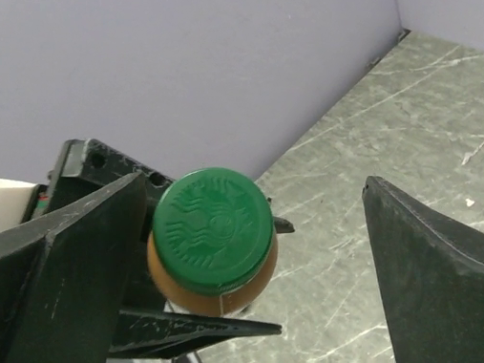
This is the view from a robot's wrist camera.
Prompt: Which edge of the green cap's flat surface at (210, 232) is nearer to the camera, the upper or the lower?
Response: Lower.

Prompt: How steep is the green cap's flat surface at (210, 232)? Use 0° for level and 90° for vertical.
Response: 36°.

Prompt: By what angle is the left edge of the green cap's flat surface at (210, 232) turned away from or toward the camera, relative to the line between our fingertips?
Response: 6° toward.

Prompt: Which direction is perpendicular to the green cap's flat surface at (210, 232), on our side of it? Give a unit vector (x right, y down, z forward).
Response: (0.03, -0.27, -0.96)

